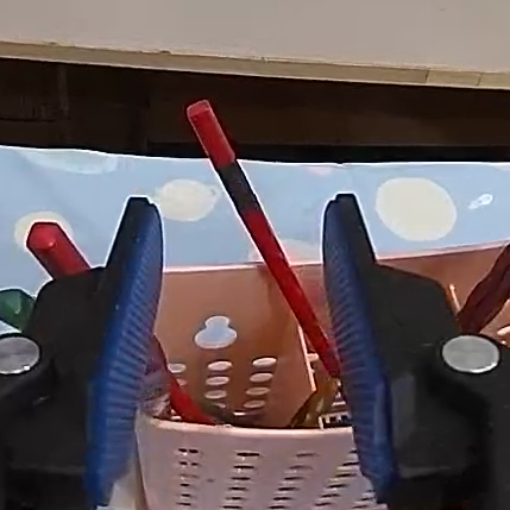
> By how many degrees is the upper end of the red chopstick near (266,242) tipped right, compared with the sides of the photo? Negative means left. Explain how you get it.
Ends: upper (195,103); lower (339,379)
Result: -28
